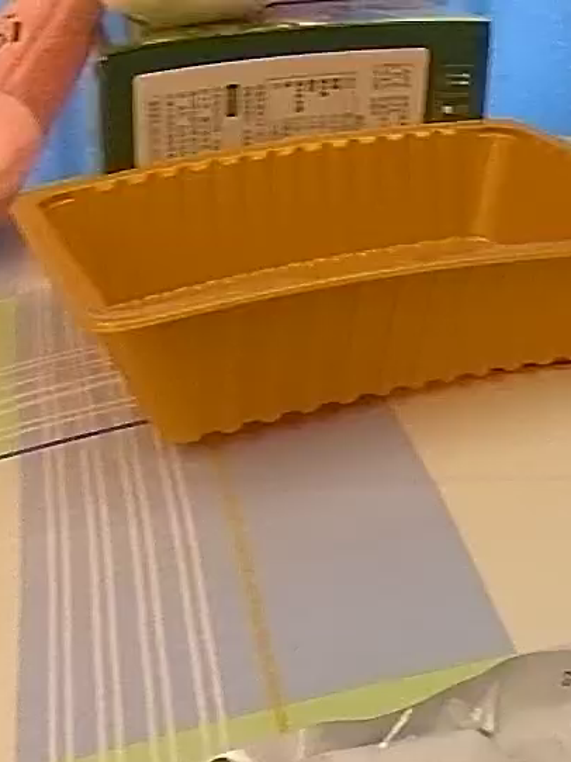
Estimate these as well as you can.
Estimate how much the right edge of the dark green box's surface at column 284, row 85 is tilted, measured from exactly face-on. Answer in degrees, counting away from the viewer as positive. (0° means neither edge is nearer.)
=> 11
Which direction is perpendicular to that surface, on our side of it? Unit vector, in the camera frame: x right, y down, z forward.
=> x=0.21, y=0.35, z=-0.91
